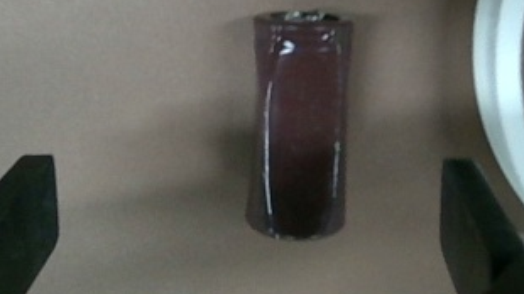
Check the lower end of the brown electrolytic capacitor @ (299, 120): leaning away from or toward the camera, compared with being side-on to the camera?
Away from the camera
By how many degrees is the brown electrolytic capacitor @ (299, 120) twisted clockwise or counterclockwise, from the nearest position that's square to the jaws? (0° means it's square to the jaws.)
3° clockwise
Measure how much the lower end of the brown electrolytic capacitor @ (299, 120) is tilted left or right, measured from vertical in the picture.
2° left
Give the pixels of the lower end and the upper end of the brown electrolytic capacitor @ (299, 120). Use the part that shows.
(295, 238) and (303, 11)
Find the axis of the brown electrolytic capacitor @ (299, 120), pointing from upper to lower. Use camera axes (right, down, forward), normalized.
x=-0.03, y=0.95, z=0.31
